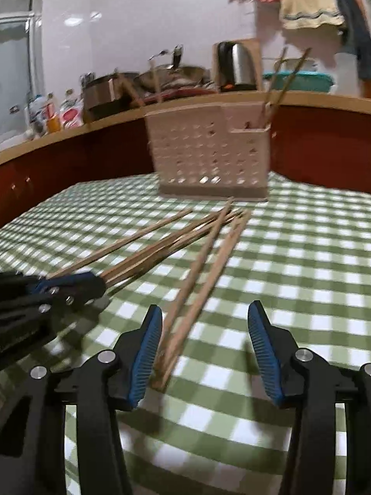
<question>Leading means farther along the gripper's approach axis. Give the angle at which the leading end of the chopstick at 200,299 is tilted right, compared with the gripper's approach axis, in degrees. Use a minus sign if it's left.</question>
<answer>22</answer>
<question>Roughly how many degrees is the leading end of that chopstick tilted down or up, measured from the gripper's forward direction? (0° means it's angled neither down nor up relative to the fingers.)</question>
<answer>Up by 21 degrees</answer>
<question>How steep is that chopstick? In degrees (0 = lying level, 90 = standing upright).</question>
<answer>0 degrees</answer>
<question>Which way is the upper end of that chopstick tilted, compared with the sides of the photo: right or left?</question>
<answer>Right</answer>
